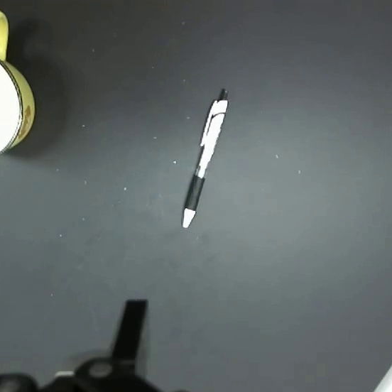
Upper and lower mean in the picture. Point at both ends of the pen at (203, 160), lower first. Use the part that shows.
(184, 227) and (224, 89)

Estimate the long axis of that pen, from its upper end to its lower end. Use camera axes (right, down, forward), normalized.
[-0.28, 0.95, 0.12]

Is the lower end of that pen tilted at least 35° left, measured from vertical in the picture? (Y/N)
N

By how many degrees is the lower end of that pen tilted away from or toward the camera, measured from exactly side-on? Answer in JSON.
{"direction": "away", "degrees": 3}

